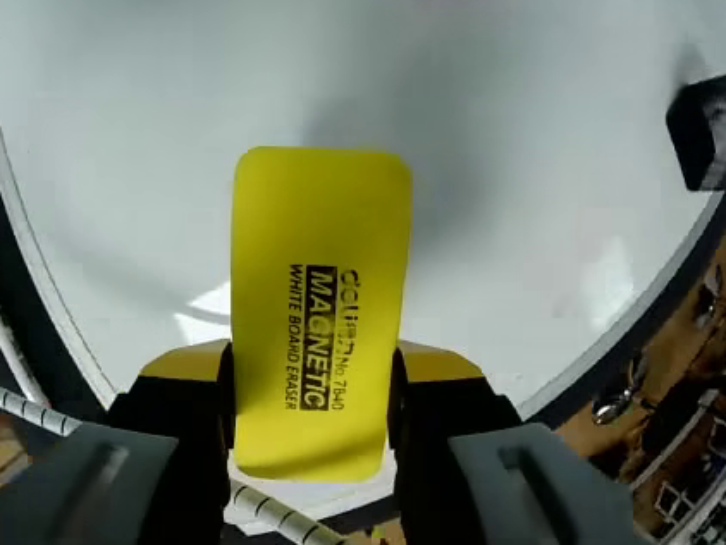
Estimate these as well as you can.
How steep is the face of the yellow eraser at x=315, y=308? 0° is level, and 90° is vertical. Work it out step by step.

Normal (right, down, forward): x=0.15, y=0.14, z=-0.98
Up: x=0.14, y=0.21, z=-0.97
Result: 4°

